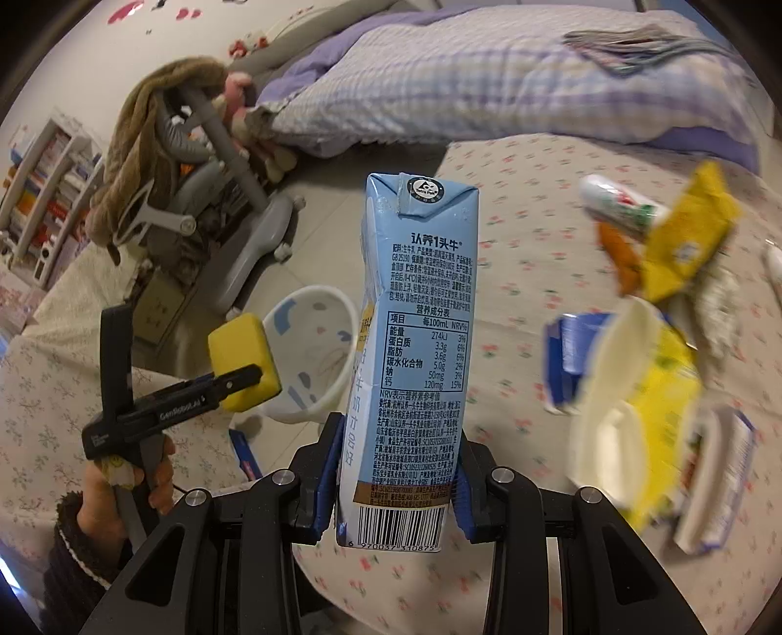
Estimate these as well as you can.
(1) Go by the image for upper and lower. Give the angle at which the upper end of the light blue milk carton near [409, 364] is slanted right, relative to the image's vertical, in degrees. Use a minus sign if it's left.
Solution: 7
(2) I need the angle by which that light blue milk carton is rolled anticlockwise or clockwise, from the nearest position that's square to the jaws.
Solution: 7° clockwise
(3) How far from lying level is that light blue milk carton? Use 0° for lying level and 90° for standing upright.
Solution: 21°
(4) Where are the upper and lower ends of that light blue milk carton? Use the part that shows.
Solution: [428, 175] and [384, 552]
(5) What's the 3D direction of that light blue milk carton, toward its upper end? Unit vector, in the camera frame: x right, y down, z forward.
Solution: (0.11, -0.99, 0.08)
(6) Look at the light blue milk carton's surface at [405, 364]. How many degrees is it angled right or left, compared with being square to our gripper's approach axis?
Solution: 5° right
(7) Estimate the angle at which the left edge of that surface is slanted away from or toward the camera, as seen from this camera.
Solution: 8° toward the camera
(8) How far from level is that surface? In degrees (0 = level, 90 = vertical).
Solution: 43°
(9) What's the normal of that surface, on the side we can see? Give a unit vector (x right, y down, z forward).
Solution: (0.09, -0.06, -0.99)
